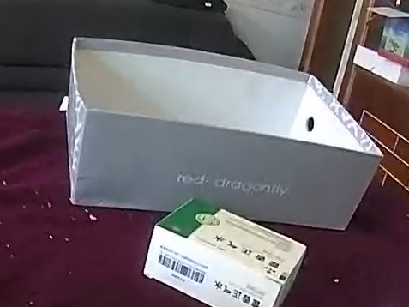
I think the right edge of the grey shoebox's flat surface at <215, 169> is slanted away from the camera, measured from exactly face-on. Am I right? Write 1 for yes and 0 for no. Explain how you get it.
Normal (right, down, forward): [0.21, 0.54, -0.82]
Result: 1

